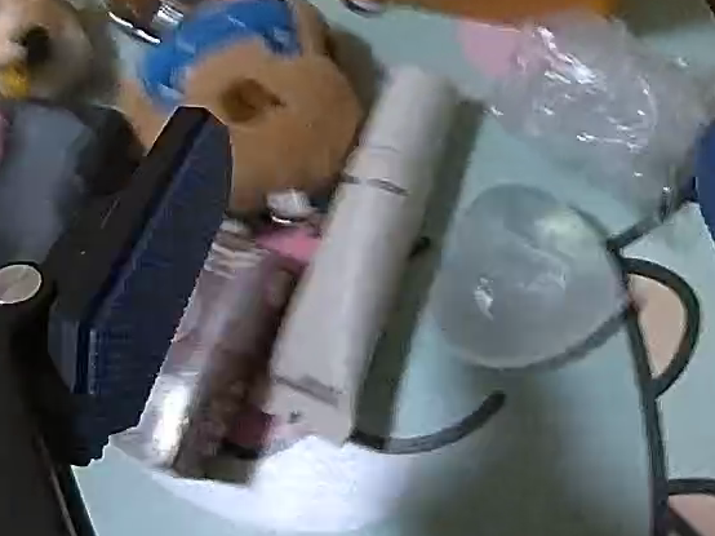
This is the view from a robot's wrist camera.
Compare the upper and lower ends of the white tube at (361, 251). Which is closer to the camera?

the lower end

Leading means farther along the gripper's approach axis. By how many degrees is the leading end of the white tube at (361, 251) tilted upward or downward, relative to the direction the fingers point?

37° upward

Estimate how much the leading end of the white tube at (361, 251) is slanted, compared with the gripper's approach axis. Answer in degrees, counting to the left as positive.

-22

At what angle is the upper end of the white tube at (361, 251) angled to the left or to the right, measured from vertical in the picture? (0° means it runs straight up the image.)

21° to the right

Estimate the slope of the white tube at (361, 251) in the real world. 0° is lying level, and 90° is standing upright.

1°

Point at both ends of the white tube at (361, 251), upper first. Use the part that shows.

(430, 72) and (292, 427)

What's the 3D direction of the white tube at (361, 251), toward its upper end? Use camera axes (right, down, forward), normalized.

[0.35, -0.92, 0.18]

